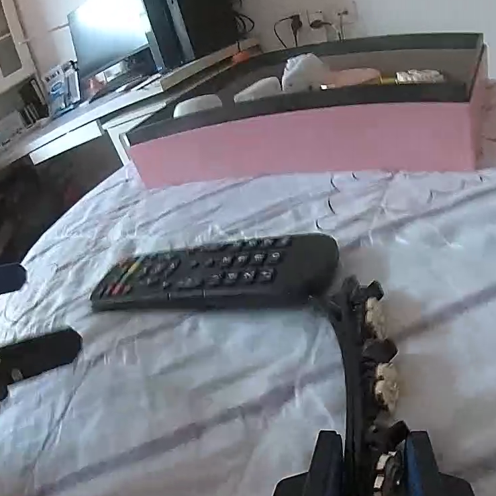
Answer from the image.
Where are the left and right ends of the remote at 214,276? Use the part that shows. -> 90,290 and 340,268
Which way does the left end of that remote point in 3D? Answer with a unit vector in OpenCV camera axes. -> [-0.87, 0.08, 0.48]
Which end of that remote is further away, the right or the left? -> the left end
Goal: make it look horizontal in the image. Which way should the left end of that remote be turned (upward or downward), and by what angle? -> turn it upward by 5 degrees
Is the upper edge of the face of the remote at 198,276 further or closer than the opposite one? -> further
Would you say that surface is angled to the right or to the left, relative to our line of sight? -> to the left
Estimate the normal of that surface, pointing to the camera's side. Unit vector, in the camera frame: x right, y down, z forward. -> [-0.37, -0.78, -0.50]
